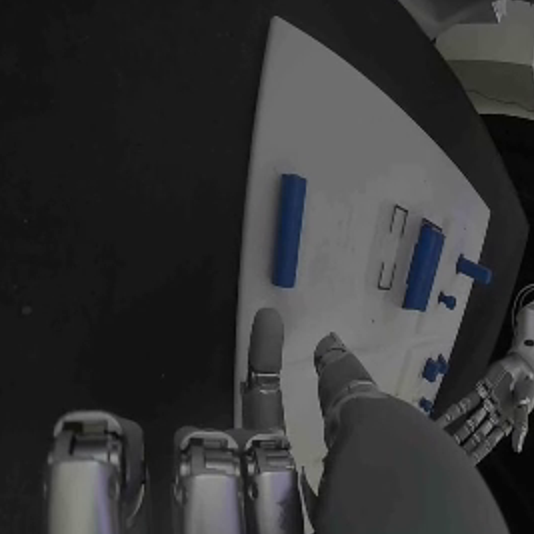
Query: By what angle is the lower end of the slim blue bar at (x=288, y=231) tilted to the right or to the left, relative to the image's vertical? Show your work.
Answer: Ends: lower (x=282, y=287); upper (x=294, y=174)
Result: 6 degrees to the left
